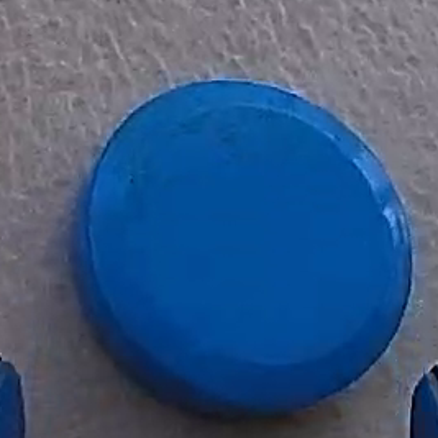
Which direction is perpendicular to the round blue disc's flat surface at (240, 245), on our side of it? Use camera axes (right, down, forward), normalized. (0.27, -0.31, -0.91)
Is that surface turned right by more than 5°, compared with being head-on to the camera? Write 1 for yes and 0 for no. 1
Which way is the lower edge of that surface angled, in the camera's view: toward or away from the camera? Toward.
